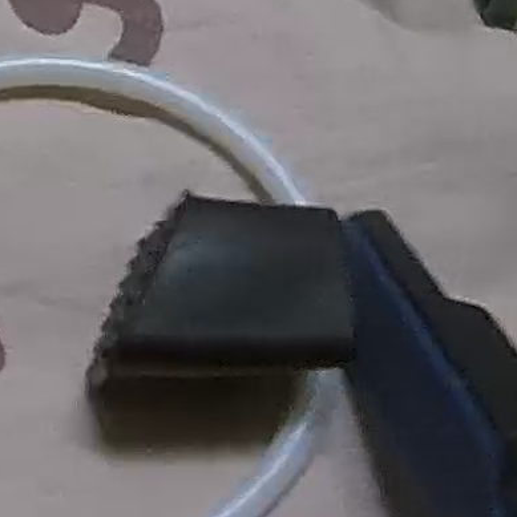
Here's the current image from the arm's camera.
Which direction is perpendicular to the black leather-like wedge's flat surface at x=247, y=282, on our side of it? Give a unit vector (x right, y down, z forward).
(0.31, -0.41, -0.86)

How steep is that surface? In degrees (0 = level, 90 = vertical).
4 degrees

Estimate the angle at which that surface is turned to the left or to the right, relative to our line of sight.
19 degrees right

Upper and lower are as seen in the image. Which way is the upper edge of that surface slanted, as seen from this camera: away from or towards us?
away

